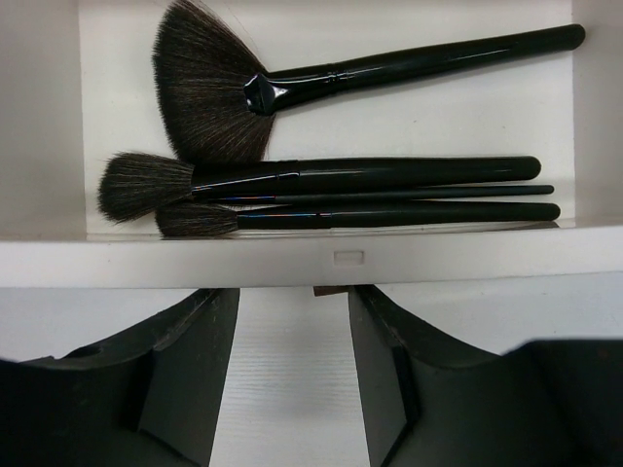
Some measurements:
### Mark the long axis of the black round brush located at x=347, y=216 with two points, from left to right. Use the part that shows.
x=156, y=223 and x=559, y=209

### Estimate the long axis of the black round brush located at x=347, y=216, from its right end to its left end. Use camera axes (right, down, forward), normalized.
x=-1.00, y=0.04, z=-0.08

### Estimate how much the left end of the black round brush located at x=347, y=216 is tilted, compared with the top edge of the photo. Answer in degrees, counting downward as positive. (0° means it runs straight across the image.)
2

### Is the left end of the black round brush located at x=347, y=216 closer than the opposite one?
yes

